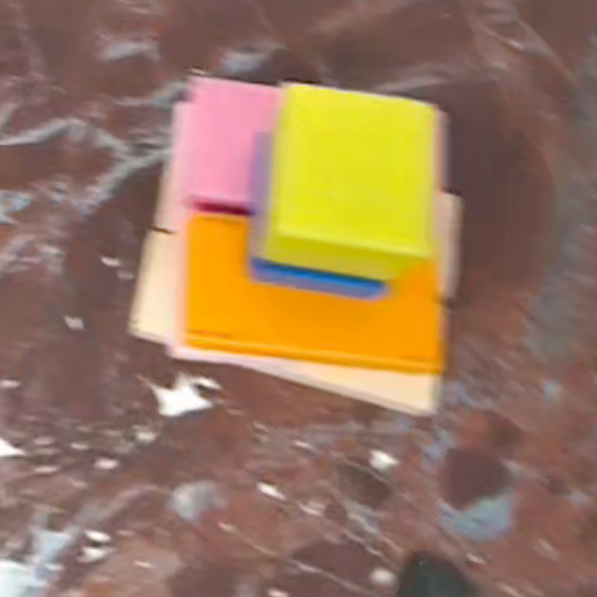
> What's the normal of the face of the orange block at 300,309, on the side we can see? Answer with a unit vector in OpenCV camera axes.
(0.15, -0.16, -0.98)
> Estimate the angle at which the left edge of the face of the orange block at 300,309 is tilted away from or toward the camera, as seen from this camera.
toward by 9 degrees
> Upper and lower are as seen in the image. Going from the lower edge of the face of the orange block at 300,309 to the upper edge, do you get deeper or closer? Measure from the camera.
deeper
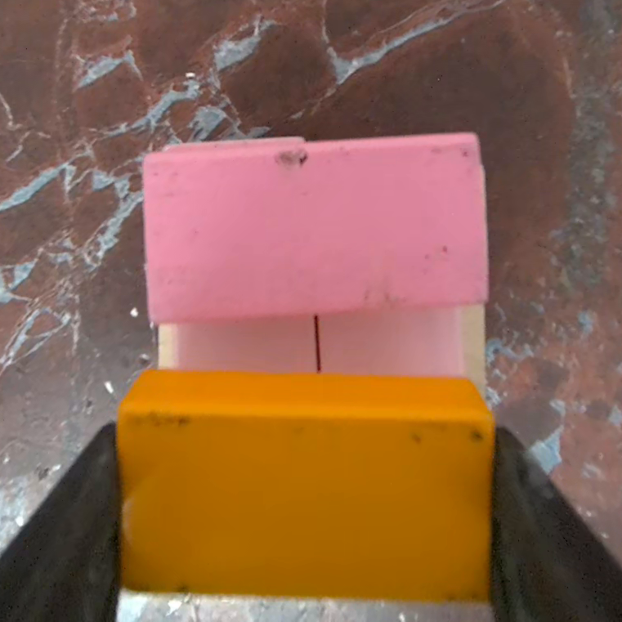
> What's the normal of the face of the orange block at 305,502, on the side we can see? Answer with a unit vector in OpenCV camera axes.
(0.04, 0.31, -0.95)
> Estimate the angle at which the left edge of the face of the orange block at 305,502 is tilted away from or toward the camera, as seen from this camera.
toward by 2 degrees
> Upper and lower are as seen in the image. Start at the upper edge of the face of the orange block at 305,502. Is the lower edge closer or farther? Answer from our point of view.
farther
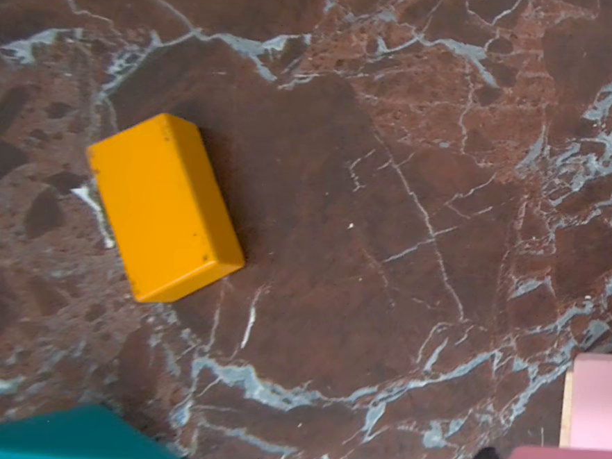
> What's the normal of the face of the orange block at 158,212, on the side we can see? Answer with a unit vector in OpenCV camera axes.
(-0.57, -0.11, -0.82)
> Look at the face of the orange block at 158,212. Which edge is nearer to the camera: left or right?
right
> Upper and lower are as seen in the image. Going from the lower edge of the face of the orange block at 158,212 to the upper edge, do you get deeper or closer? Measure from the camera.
deeper
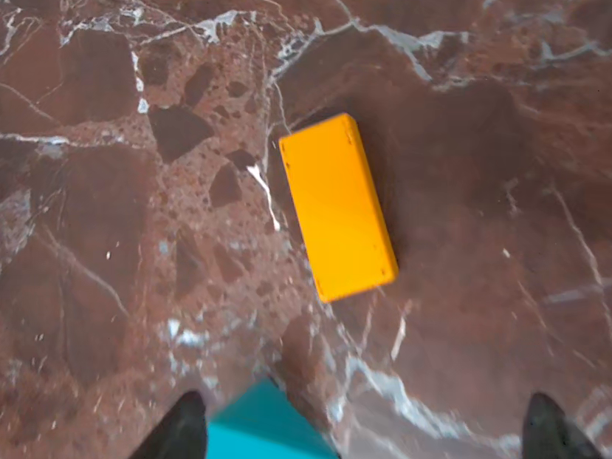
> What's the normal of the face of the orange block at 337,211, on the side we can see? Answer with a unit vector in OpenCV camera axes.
(-0.36, 0.06, -0.93)
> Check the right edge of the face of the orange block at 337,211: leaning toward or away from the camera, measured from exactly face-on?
toward
